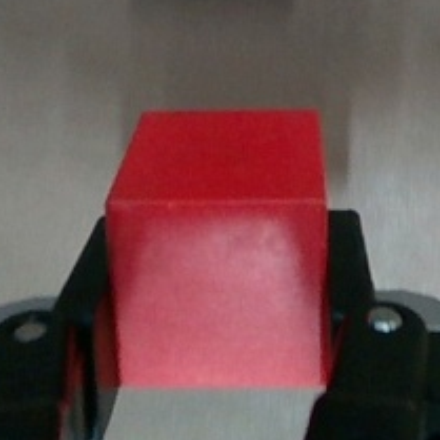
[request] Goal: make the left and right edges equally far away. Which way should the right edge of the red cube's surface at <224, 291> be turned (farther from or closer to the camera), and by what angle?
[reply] turn it farther from the camera by 3°
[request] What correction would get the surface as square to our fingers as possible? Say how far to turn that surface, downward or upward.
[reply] 0°
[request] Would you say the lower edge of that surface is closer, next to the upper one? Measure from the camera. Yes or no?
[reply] no
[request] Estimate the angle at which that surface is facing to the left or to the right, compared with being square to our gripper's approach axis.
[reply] 0°
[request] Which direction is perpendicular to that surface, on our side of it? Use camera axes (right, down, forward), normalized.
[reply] [-0.06, 0.42, -0.91]
